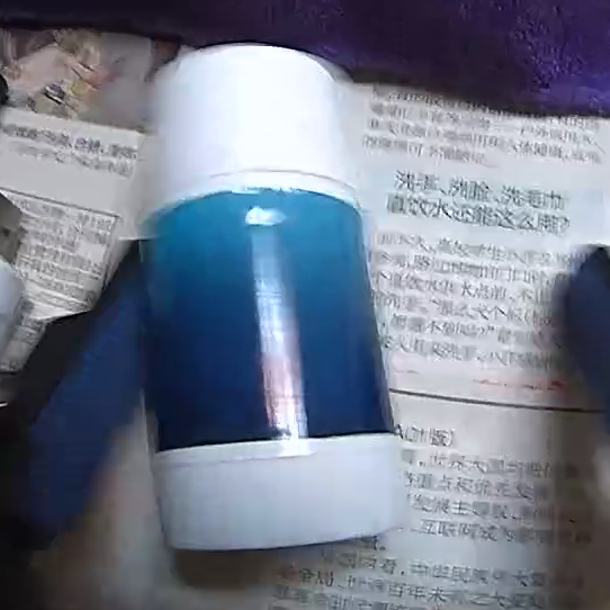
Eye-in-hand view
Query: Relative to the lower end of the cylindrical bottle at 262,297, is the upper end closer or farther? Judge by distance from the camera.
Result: farther
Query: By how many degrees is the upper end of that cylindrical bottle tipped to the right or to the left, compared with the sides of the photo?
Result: 5° to the left
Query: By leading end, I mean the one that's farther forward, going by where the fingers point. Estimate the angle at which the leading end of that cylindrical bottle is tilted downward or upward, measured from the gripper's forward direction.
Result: 44° upward
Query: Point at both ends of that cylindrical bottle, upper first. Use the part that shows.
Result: 244,44 and 291,545
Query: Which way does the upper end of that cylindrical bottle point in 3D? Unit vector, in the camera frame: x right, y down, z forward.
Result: [-0.10, -0.97, 0.22]
